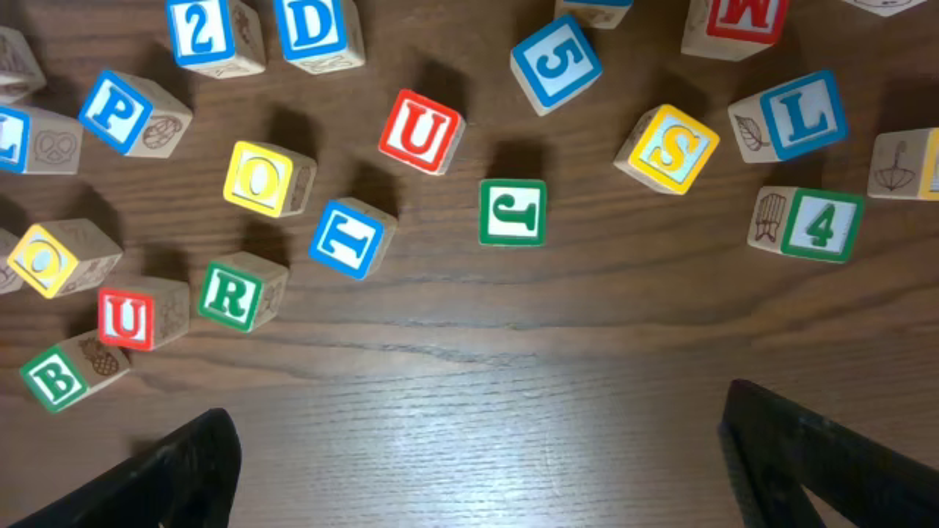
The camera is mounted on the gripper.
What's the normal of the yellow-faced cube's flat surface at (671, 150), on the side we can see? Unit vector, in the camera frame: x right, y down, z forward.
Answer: [-0.08, 0.18, -0.98]
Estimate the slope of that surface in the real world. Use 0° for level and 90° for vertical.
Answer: 0 deg
